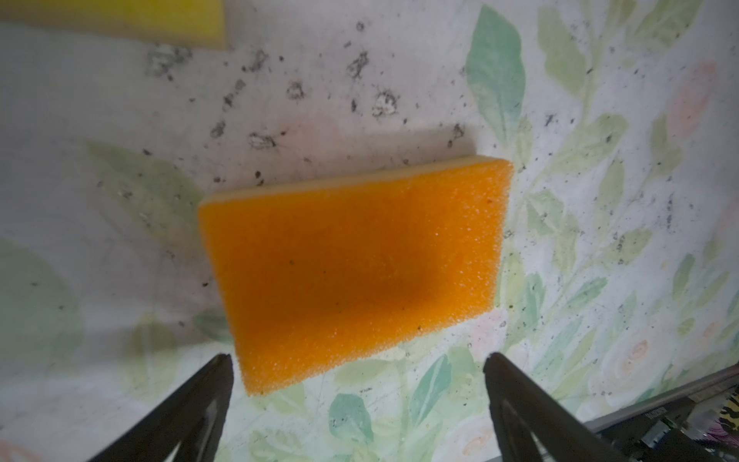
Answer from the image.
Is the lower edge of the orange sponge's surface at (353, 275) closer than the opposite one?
no
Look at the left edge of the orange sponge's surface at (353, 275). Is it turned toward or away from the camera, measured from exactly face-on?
toward the camera
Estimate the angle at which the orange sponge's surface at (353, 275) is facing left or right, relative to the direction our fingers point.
right by 18°
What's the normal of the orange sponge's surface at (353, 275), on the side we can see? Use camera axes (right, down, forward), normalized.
(0.36, 0.33, -0.87)
